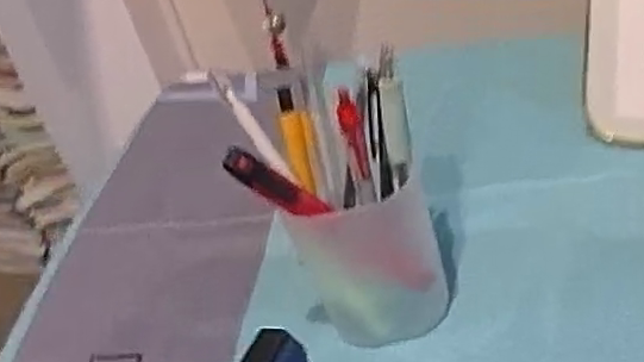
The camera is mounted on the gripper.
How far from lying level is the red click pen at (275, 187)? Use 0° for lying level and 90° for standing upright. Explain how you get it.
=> Ends: right (327, 218); left (224, 155)
Axis, left to right (right, down, forward): (0.77, 0.48, 0.43)
Up: (-0.28, -0.76, -0.59)
Result: 56°
